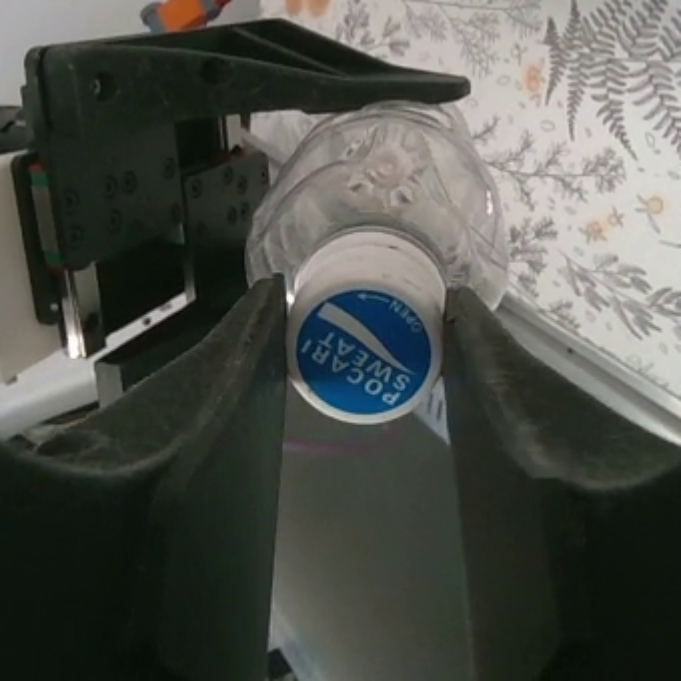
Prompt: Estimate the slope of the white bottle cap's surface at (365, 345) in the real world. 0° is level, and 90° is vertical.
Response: 56 degrees

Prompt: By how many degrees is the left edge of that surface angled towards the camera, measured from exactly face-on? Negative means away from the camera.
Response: 0

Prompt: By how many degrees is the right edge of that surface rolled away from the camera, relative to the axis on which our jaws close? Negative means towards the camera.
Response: 1

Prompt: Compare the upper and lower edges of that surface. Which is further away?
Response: The lower edge

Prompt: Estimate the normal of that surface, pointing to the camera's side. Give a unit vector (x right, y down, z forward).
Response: x=-0.03, y=0.41, z=-0.91

